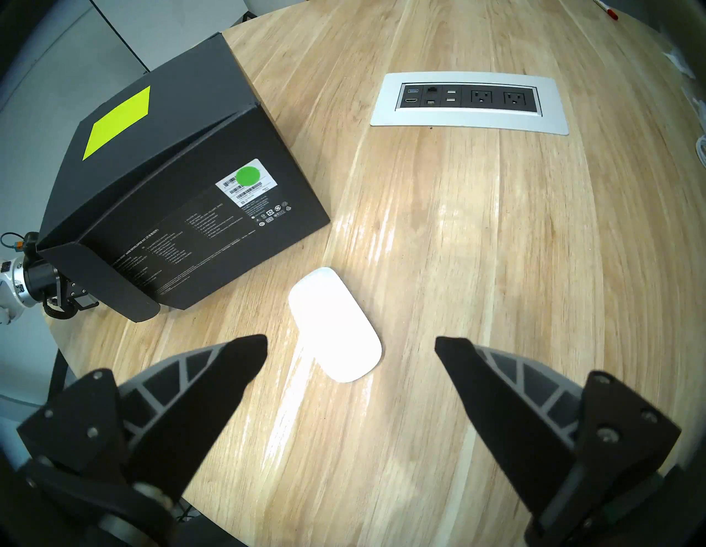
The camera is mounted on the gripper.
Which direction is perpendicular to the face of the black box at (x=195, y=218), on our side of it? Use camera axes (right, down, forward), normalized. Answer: (0.49, 0.75, -0.44)
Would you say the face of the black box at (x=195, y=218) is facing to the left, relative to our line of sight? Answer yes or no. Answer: No
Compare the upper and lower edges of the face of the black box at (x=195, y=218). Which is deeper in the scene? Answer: The lower edge
